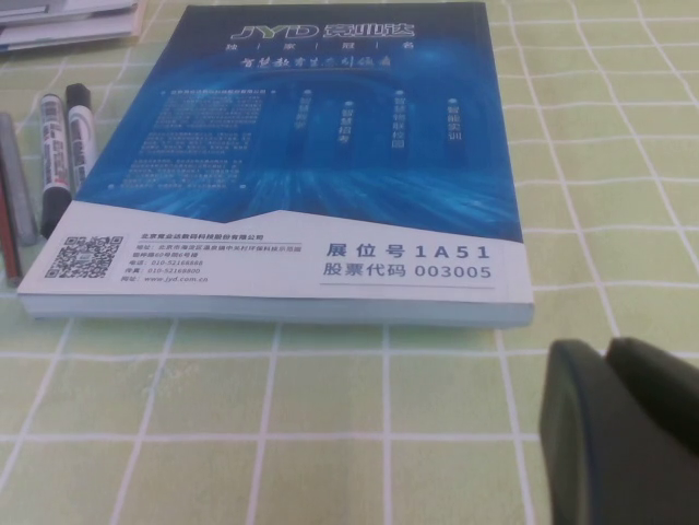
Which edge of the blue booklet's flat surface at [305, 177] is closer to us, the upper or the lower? the lower edge
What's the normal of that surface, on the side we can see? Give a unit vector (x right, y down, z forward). (-0.06, -0.72, -0.69)
